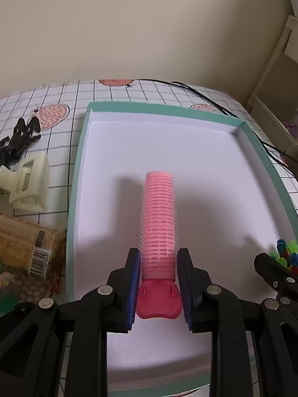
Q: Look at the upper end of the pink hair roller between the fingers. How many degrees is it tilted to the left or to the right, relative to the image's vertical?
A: 0 deg
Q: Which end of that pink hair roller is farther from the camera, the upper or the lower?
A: upper
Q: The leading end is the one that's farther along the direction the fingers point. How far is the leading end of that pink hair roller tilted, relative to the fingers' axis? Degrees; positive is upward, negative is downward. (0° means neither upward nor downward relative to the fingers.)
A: 40
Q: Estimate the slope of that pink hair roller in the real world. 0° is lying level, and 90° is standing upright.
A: 3 deg
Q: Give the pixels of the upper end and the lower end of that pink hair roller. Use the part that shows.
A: (x=157, y=171) and (x=158, y=319)
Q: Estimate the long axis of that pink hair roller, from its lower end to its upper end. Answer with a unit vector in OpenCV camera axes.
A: [0.02, -0.81, 0.59]
